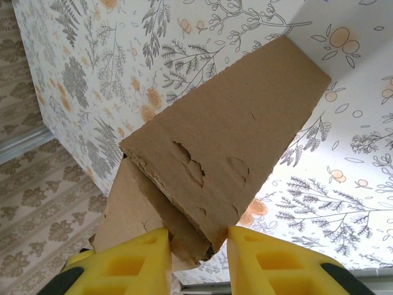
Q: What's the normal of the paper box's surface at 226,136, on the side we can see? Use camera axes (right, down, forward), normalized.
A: (0.41, -0.41, -0.82)
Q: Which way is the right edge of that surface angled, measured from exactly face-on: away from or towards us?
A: Away.
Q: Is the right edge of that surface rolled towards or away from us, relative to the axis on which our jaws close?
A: Away.
